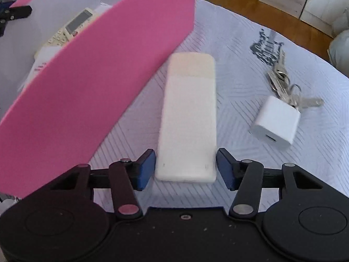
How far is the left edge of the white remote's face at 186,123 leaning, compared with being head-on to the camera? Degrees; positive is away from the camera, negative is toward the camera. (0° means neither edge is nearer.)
0
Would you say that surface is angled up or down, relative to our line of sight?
Up.
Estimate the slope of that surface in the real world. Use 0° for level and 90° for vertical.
2°.
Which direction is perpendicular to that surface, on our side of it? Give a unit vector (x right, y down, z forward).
(-0.06, -0.41, -0.91)
